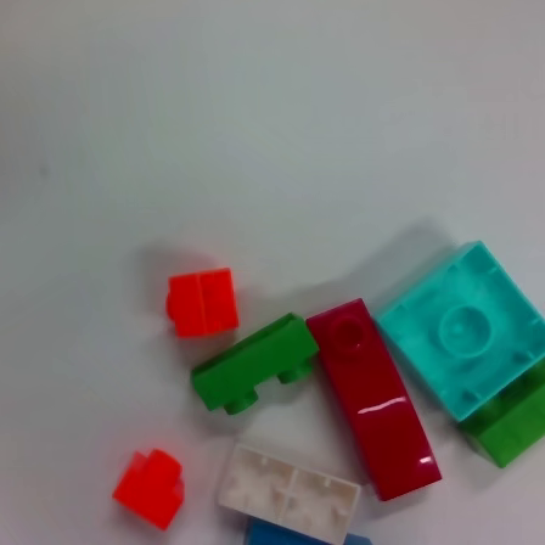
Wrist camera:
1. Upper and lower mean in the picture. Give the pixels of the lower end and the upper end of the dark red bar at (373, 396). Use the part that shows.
(414, 491) and (335, 307)
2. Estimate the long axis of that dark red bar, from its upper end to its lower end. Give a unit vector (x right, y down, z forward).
x=0.38, y=0.92, z=0.03
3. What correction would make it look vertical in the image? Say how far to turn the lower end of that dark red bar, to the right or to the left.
turn it 23° left
